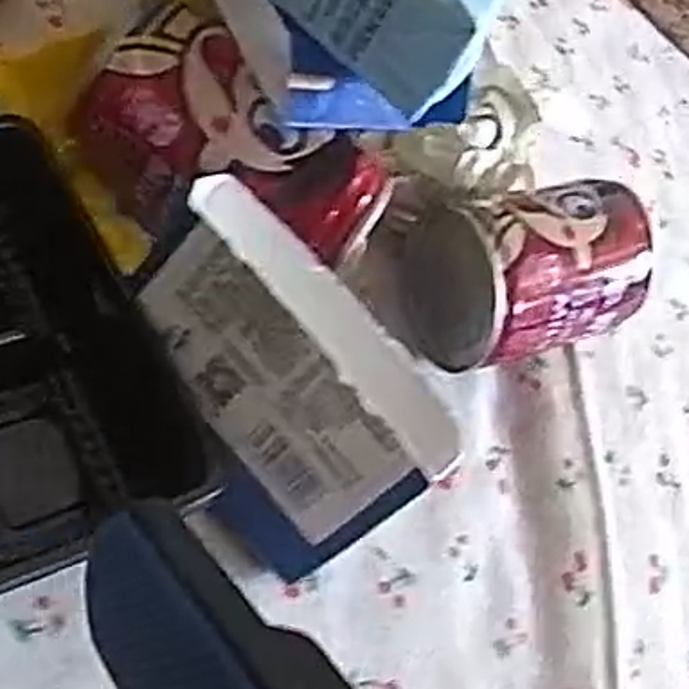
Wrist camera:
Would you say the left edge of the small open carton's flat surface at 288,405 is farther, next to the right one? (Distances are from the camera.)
yes

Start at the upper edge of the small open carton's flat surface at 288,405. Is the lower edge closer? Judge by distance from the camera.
no

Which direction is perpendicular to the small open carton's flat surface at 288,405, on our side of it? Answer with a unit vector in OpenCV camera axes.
x=-0.33, y=0.40, z=-0.85

